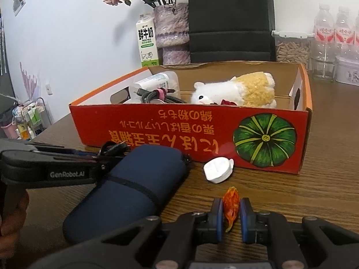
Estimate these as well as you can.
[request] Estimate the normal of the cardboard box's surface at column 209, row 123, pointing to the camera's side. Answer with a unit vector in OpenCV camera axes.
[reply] [-0.44, 0.52, -0.73]
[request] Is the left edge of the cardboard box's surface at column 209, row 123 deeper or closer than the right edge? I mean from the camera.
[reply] deeper
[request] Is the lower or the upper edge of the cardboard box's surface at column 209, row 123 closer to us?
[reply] the upper edge
